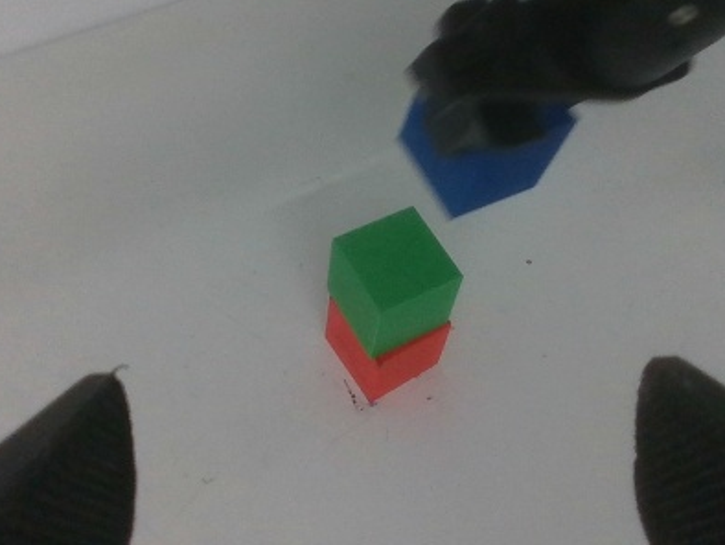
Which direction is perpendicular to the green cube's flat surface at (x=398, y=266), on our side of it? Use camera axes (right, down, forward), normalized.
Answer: [0.08, -0.52, -0.85]
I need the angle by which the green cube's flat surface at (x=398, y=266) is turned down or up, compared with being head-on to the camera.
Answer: 32° up.
